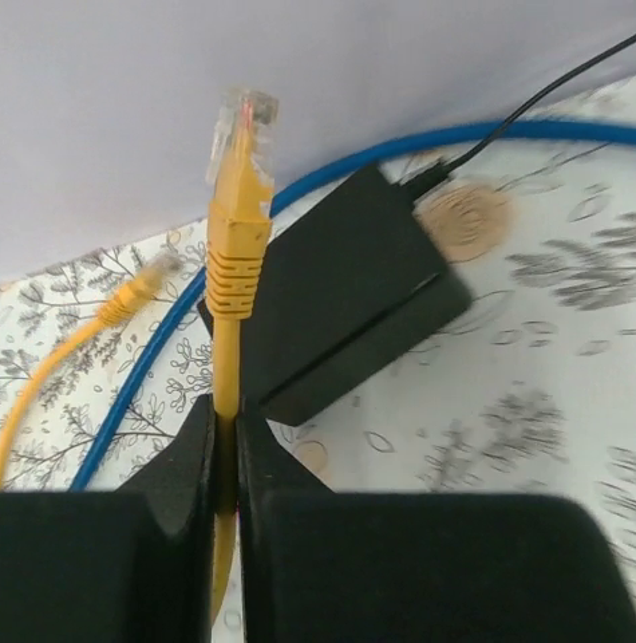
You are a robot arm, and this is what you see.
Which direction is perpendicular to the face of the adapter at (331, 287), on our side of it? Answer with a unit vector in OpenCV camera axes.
x=-0.44, y=-0.33, z=-0.83

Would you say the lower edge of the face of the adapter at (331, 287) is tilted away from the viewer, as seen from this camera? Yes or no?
No.

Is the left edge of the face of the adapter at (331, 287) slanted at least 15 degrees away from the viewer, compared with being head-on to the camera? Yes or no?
Yes.

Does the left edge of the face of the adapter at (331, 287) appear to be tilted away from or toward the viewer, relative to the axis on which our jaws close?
Away.

